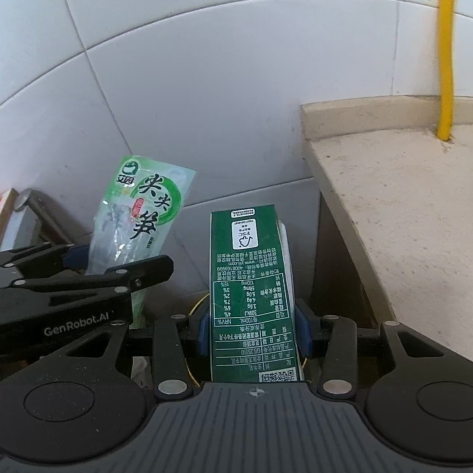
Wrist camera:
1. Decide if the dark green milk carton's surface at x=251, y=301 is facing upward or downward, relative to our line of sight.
up
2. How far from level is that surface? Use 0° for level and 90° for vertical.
4 degrees
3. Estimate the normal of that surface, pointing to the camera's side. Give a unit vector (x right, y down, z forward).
(-0.15, -0.56, -0.81)
